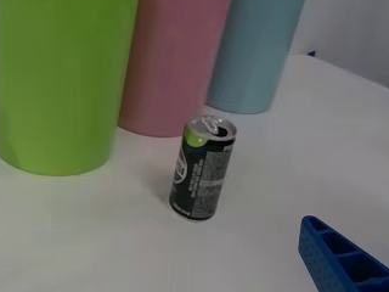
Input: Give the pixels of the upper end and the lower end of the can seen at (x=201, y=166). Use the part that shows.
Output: (x=211, y=115) and (x=190, y=219)
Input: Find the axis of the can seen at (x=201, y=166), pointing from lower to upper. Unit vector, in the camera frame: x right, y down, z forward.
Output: (0.17, -0.86, -0.48)
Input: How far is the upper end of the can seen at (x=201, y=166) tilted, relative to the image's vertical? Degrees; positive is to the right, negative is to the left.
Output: 11
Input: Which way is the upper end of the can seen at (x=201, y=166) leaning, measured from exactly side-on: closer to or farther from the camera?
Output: closer to the camera
